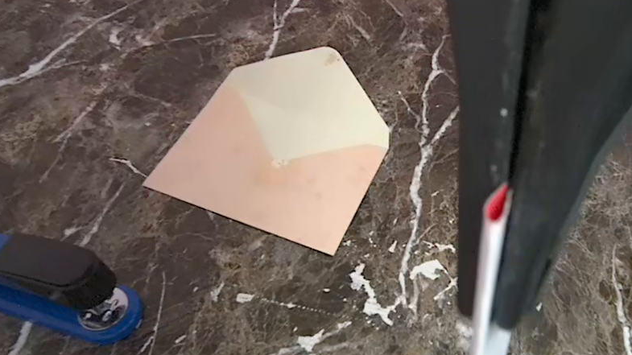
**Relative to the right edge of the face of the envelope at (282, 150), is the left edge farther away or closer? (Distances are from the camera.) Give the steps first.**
Normal (right, down, forward): [-0.07, -0.61, -0.79]
Result: farther away

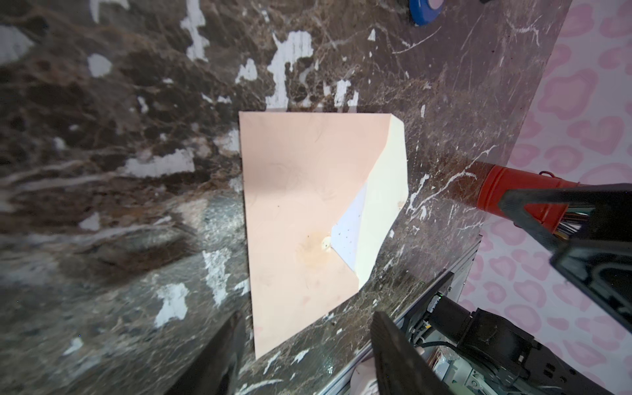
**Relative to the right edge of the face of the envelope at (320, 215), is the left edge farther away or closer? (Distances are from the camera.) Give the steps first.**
Normal (right, down, forward): [0.63, 0.33, -0.70]
Result: closer

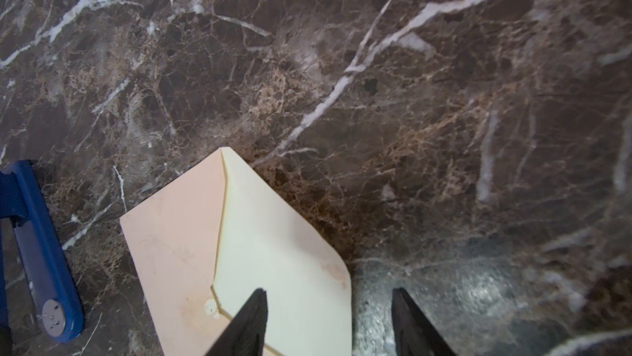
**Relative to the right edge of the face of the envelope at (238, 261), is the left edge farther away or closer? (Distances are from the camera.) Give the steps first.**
Normal (right, down, forward): [-0.33, 0.11, -0.94]
Result: farther away

